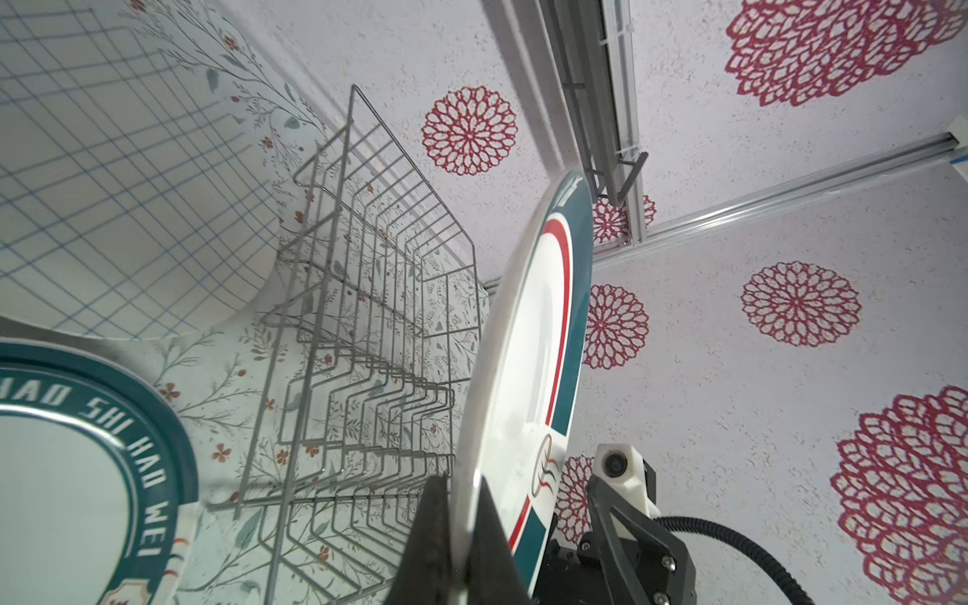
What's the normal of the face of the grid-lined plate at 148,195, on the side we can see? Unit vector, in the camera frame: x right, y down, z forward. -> (0.90, -0.26, -0.35)
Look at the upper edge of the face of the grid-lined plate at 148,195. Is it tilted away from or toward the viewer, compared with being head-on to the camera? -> Away from the viewer.
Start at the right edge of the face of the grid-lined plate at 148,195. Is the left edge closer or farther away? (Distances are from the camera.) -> Closer.
